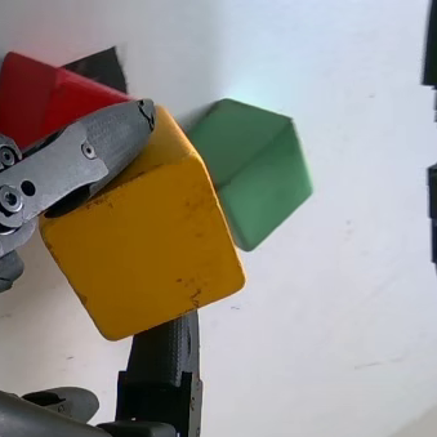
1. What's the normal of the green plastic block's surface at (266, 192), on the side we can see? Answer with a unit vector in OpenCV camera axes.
x=0.60, y=0.34, z=-0.73
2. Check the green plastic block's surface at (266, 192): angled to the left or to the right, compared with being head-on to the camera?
right
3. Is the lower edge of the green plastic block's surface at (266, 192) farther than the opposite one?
yes
